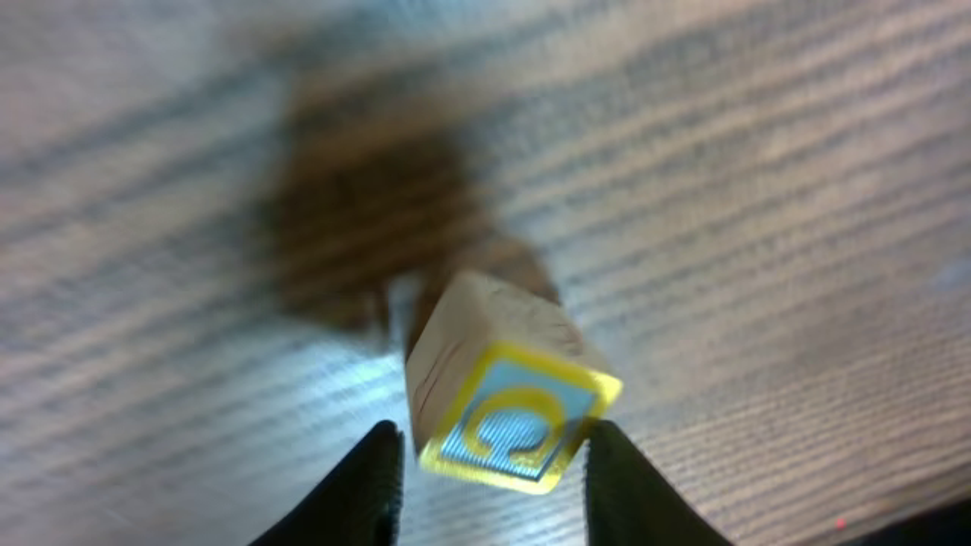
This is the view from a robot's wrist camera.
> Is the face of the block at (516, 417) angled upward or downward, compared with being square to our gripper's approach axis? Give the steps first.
Normal (right, down, forward): (0.16, 0.29, -0.94)
Fingers: (0.01, -0.44, 0.90)
Result: up
